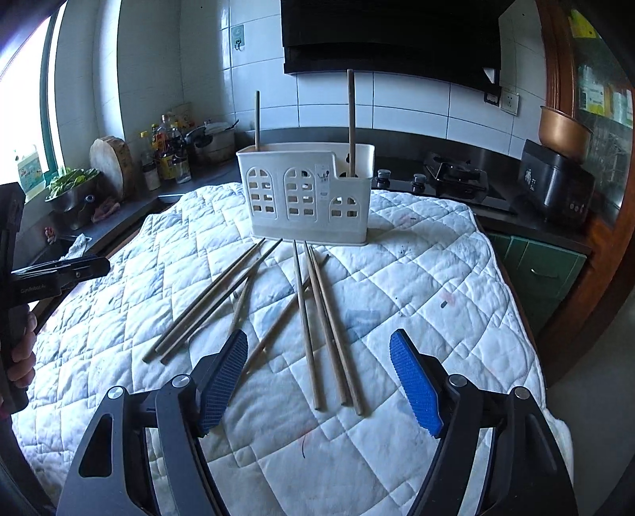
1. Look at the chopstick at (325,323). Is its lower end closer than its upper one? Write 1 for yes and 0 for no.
1
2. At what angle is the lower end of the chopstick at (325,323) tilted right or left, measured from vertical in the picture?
right by 15°
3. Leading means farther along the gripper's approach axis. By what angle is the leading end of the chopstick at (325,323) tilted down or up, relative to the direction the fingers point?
up by 26°
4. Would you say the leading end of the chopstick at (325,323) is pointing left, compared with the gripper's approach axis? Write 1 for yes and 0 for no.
1
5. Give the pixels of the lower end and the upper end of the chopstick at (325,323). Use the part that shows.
(346,404) and (304,241)
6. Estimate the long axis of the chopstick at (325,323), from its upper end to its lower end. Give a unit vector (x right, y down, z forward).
(0.18, 0.61, -0.77)
